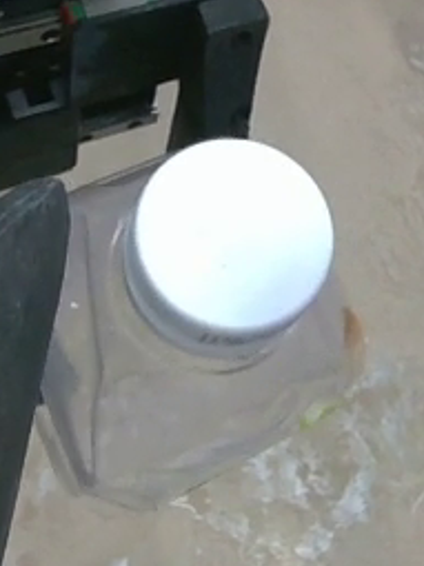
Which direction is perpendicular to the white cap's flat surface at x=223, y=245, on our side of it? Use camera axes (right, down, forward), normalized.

x=0.15, y=-0.23, z=-0.96

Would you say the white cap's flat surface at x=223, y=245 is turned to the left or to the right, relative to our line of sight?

Right.

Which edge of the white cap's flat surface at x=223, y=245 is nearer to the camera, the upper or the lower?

Lower.

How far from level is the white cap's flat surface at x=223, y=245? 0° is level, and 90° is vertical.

7 degrees.

